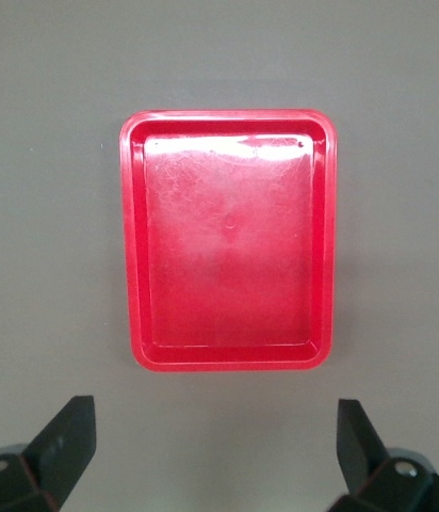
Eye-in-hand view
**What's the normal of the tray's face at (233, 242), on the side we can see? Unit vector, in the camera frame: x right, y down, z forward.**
(-0.05, 0.16, -0.99)

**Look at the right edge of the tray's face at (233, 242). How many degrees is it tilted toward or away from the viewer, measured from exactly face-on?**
1 degree toward.

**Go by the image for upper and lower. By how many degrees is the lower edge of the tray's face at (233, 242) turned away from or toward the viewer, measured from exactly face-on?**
7 degrees away.

